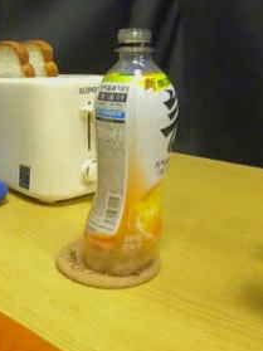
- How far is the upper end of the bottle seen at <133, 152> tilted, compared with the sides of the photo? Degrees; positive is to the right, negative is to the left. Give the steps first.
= Ends: upper <132, 29>; lower <116, 275>
Result: 4
